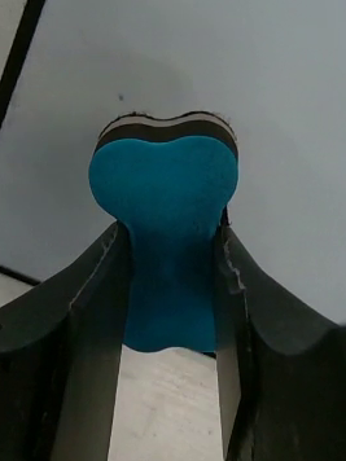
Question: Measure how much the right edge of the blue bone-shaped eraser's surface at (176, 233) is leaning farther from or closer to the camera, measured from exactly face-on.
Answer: closer by 1 deg

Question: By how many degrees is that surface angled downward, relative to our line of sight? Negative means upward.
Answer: 33

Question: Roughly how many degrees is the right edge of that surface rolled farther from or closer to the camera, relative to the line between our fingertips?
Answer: farther by 1 deg

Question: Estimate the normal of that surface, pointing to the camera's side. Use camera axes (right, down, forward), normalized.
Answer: [-0.02, 0.54, -0.84]

